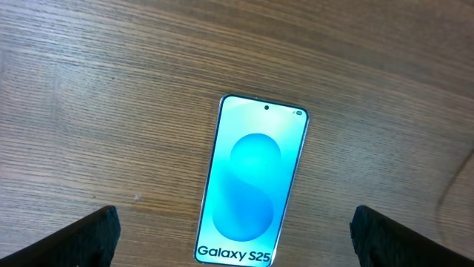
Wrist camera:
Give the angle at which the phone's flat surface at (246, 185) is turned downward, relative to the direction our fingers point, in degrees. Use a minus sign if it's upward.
-15
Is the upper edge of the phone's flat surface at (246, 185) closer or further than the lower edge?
Closer.
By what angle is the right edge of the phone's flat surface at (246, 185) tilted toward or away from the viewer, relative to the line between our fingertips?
5° away.
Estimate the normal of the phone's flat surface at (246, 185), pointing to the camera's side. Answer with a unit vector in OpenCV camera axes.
[0.09, 0.20, -0.98]
